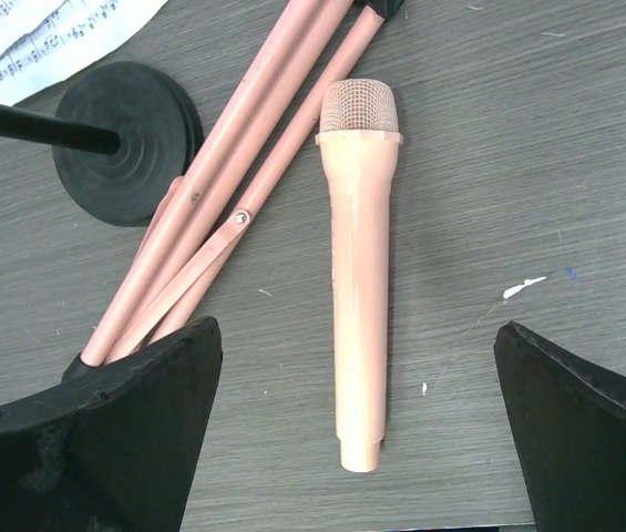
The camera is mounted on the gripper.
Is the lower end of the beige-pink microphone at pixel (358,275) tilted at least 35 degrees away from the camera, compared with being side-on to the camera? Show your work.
Ends: lower (361,471); upper (355,79)
Axis, upper to lower (right, down, forward): [0.03, 0.98, 0.17]
Result: nope
